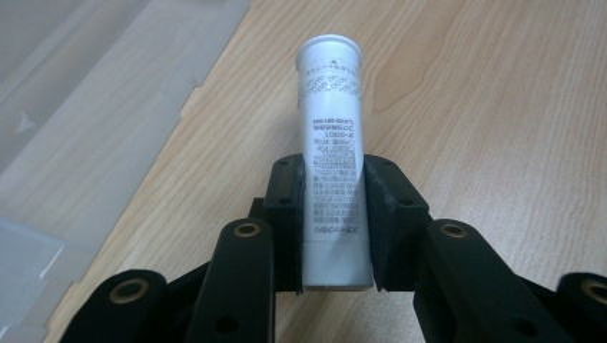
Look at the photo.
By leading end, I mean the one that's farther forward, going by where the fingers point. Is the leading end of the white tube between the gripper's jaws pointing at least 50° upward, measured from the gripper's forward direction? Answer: Yes.
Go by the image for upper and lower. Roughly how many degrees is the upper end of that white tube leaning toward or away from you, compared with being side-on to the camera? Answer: Away from me by 18°.
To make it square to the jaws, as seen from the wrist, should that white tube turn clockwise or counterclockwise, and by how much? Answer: Turn it clockwise by 2°.
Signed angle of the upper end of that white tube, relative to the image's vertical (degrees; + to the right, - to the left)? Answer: -3
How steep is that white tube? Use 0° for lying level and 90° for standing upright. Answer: 12°.
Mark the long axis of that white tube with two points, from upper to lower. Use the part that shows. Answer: (325, 35) and (337, 289)
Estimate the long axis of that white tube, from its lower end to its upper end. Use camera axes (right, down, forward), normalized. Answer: x=-0.02, y=-0.97, z=0.24
